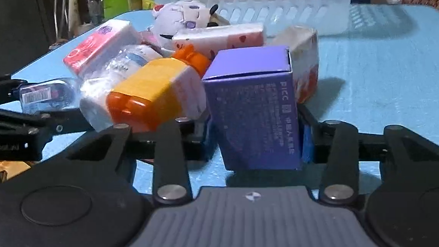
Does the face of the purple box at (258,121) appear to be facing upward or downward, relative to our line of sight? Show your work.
Normal (right, down, forward): (-0.23, 0.46, -0.86)
Result: Downward
